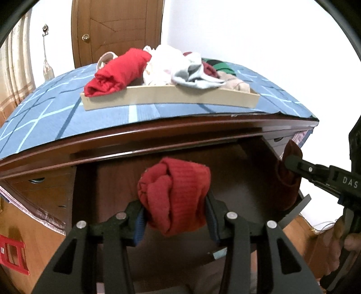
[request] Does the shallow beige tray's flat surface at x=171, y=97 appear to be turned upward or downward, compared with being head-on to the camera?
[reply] Down
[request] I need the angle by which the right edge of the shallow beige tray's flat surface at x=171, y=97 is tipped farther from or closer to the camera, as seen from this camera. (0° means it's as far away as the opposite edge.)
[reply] 8° farther
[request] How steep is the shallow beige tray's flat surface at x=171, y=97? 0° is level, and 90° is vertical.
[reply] 89°
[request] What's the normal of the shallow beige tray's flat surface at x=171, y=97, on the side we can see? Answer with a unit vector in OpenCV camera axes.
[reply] (0.17, 0.73, -0.66)
